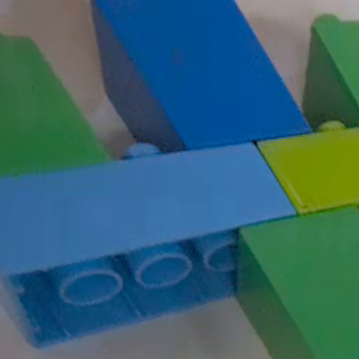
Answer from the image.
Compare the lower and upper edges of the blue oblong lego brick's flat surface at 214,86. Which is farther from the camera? the upper edge
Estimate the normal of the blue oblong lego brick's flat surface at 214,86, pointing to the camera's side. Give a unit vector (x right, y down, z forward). [0.03, -0.59, -0.81]
